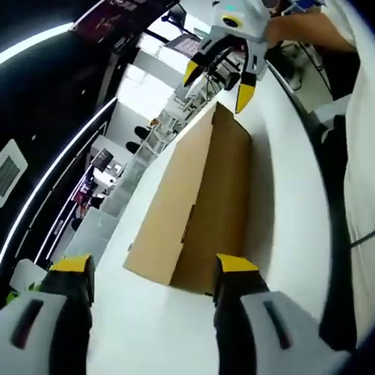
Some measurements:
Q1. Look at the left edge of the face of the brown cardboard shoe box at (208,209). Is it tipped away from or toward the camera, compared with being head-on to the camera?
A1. toward the camera

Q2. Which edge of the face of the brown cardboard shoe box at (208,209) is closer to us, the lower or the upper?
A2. the lower edge

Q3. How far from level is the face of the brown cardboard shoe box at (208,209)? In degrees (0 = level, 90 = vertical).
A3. 87°

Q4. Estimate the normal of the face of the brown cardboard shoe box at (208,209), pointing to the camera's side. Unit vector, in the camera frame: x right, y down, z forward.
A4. (0.61, -0.30, -0.73)

